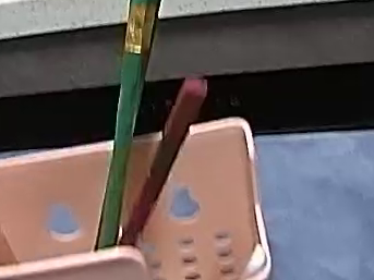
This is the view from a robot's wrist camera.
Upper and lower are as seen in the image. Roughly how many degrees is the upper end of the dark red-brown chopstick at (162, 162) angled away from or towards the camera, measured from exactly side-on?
Towards by 43°
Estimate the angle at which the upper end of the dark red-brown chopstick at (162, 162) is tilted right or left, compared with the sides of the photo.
Right by 23°
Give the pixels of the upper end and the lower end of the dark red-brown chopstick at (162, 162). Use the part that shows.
(199, 77) and (125, 246)
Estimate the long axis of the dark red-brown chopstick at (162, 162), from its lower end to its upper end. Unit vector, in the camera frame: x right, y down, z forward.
[0.32, -0.70, -0.63]
